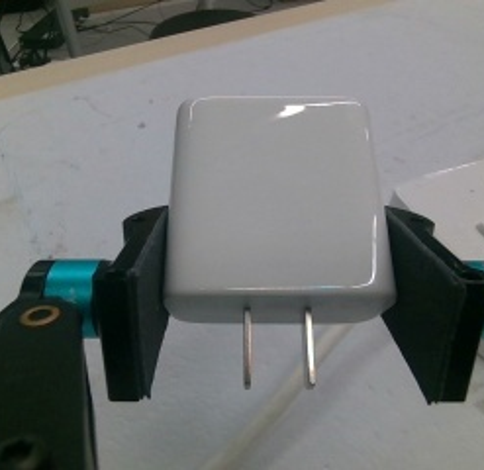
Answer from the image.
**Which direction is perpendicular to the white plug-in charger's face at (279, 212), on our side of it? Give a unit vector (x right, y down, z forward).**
(-0.01, -0.43, -0.90)

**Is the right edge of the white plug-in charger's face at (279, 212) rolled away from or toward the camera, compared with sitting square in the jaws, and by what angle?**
toward the camera by 1 degree

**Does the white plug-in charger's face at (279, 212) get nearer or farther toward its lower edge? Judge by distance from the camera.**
nearer

